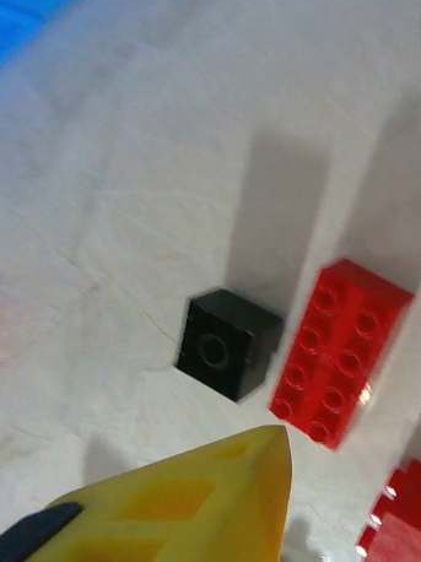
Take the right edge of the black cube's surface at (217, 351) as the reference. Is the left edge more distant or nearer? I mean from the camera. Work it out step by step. Normal (right, down, forward): [-0.65, 0.22, -0.73]
Result: more distant
